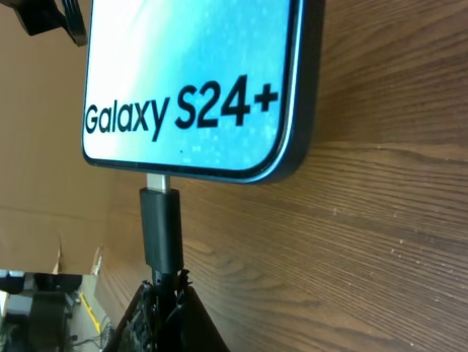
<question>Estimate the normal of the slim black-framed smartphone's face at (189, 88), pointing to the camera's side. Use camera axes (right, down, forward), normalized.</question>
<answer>[-0.57, -0.06, -0.82]</answer>
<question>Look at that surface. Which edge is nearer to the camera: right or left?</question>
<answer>the right edge</answer>
